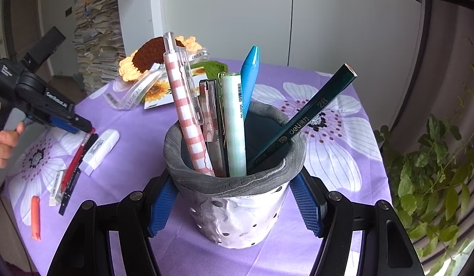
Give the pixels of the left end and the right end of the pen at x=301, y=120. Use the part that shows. x=247, y=168 and x=351, y=68
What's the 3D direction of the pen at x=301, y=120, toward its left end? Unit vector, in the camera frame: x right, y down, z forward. (-0.45, 0.53, 0.72)
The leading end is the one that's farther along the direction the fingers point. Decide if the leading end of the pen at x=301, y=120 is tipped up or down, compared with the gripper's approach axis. down
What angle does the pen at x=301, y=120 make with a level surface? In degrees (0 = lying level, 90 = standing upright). 61°
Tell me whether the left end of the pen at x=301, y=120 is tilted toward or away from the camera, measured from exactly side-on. away
